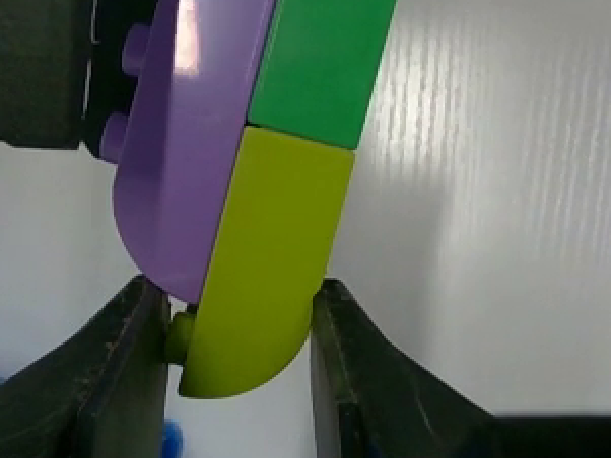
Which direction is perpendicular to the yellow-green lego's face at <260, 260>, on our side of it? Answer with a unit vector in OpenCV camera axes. [0.07, 0.14, -0.99]
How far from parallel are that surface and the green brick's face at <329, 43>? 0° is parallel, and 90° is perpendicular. 1 degree
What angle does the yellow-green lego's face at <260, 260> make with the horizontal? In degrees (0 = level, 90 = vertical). 18 degrees
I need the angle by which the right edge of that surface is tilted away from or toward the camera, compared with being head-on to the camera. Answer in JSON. {"direction": "away", "degrees": 1}
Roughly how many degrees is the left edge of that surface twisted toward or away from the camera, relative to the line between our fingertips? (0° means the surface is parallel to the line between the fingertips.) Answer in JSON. {"direction": "toward", "degrees": 2}
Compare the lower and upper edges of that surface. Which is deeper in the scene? Lower
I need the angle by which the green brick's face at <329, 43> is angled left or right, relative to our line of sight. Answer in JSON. {"direction": "right", "degrees": 6}
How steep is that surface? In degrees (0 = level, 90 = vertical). 17 degrees
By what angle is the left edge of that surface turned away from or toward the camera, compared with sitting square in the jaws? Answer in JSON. {"direction": "toward", "degrees": 2}
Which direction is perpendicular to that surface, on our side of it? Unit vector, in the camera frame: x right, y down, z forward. [0.07, 0.13, -0.99]
